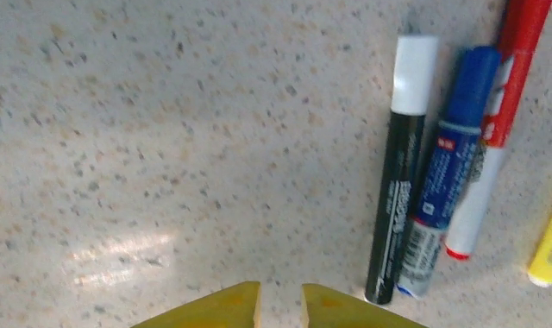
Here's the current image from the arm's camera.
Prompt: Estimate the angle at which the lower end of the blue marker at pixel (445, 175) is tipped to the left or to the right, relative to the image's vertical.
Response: To the left by 17 deg.

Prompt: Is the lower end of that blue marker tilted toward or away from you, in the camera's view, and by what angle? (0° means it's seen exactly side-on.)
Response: Away from me by 14 deg.

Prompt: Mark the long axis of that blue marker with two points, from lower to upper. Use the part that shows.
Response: (409, 294) and (484, 46)

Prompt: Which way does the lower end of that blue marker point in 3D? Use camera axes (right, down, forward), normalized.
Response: [-0.13, 0.95, 0.27]

